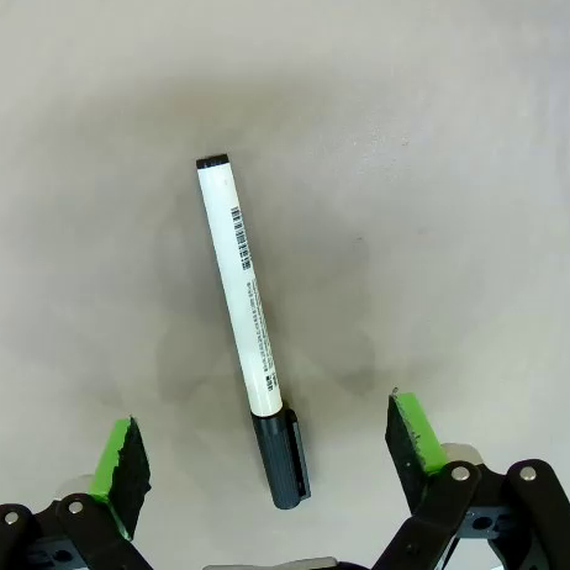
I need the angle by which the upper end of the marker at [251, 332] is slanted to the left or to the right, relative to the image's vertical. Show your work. Ends: upper [208, 157]; lower [294, 507]
Result: 14 deg left
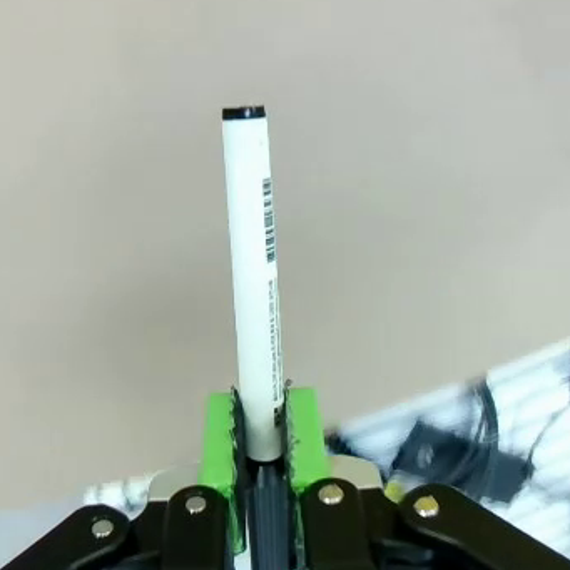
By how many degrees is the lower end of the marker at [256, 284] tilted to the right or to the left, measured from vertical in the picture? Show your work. Ends: lower [265, 462]; upper [245, 107]
Result: 3 deg right
